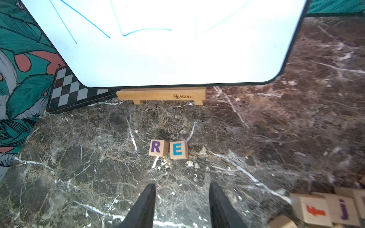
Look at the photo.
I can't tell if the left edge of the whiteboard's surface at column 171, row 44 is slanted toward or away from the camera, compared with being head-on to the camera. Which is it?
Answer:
away
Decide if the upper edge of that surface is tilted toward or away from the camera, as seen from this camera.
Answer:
toward
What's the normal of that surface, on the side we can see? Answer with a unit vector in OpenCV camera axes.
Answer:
x=-0.19, y=0.69, z=-0.70
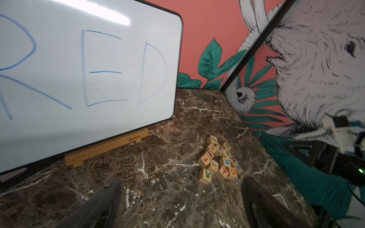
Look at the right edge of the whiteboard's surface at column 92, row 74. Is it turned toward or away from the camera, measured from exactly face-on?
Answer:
away
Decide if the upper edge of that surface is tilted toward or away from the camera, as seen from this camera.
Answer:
toward
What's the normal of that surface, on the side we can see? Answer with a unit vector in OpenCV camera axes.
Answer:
x=0.68, y=0.39, z=-0.61
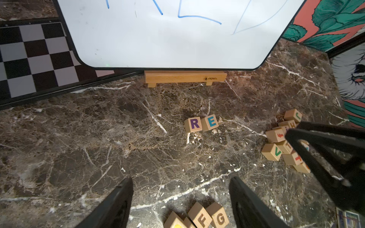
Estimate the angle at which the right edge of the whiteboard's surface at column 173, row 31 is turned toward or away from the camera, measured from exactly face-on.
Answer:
away by 15°
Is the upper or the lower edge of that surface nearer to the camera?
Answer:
upper
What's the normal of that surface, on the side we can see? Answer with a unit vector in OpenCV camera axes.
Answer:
x=0.29, y=0.77, z=-0.58
